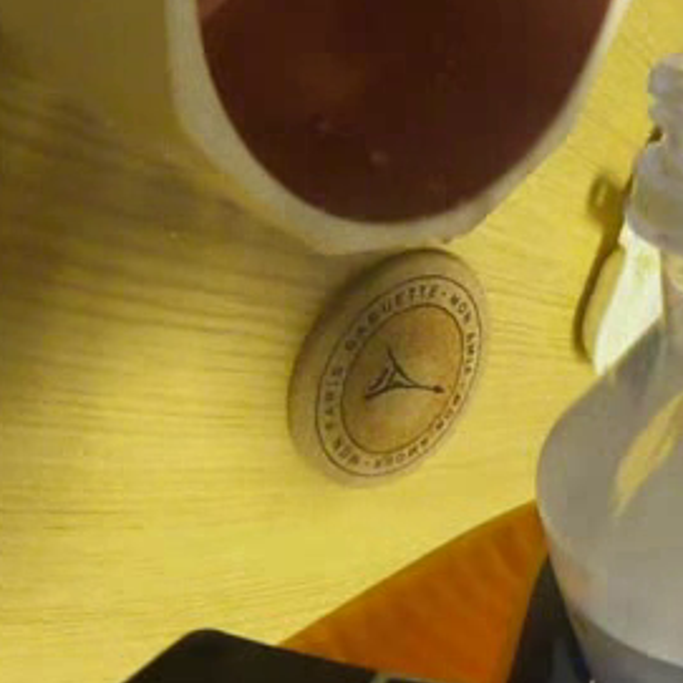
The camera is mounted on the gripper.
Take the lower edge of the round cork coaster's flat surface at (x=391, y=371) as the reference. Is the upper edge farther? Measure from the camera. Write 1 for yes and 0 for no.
0
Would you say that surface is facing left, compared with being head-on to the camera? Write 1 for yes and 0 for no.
0
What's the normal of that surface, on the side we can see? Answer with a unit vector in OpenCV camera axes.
(0.66, 0.30, -0.69)
